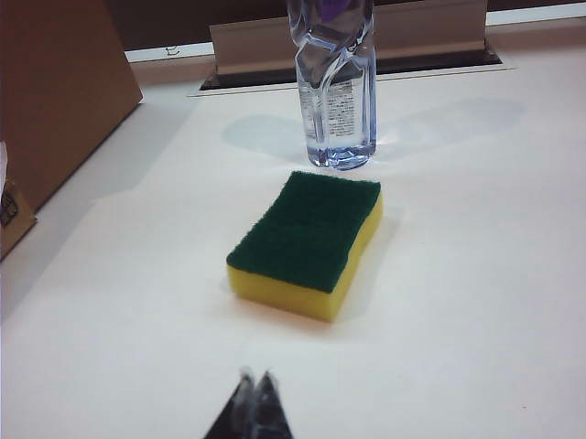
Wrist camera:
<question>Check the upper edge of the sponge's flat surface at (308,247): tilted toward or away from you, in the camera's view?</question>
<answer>Away.</answer>
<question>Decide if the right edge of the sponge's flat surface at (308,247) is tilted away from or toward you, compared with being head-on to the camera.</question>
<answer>Toward.</answer>
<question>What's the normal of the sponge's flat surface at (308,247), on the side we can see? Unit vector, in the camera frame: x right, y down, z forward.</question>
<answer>[-0.13, -0.76, -0.64]</answer>
